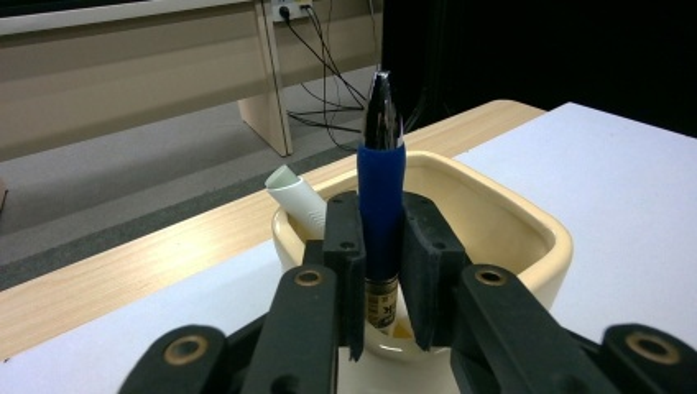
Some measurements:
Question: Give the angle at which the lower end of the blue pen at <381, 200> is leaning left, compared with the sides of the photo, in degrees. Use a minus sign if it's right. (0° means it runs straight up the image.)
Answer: -1

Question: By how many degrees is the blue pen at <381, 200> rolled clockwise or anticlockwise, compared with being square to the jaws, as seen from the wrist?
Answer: anticlockwise by 2 deg

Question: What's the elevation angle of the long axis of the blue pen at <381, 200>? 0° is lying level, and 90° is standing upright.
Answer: 72 deg

